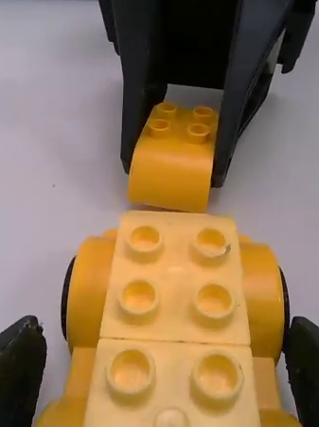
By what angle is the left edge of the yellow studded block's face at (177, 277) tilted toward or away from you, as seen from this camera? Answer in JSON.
{"direction": "toward", "degrees": 4}
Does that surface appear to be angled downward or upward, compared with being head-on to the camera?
Up.
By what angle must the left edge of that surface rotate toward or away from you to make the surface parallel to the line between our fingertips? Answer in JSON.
{"turn": "away", "degrees": 2}
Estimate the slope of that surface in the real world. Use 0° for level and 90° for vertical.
1°.
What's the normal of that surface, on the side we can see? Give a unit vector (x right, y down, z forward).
(0.02, -0.69, -0.73)
